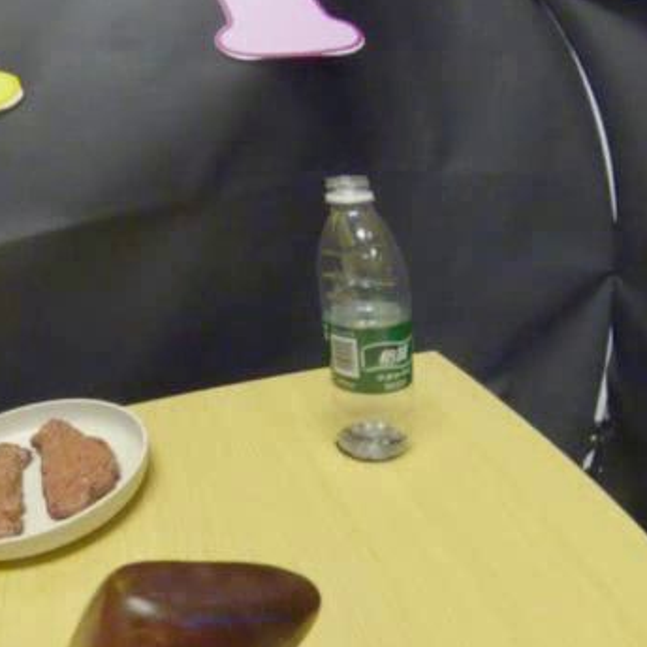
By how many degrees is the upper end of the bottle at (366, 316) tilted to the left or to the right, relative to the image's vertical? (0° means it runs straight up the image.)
to the left by 6°
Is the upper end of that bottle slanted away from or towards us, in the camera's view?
towards us
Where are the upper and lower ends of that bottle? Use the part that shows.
(343, 175) and (374, 460)
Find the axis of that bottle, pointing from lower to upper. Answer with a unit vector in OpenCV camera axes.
(-0.08, -0.98, -0.18)
